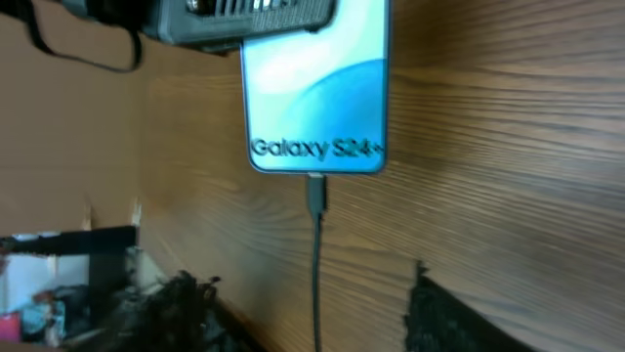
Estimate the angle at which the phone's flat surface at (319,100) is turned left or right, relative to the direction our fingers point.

Left by 12 degrees

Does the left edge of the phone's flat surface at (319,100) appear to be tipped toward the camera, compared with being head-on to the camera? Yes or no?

No

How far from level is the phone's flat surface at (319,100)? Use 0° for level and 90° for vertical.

35 degrees

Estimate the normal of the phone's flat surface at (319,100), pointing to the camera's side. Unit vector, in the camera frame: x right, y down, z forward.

(-0.21, 0.24, -0.95)

